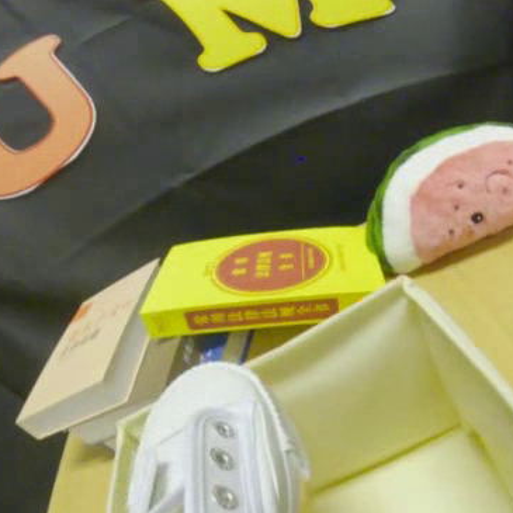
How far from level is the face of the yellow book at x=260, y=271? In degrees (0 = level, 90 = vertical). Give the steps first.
Normal (right, down, forward): x=-0.17, y=-0.84, z=-0.51
Up: x=-0.51, y=-0.79, z=-0.34
Result: 22 degrees.
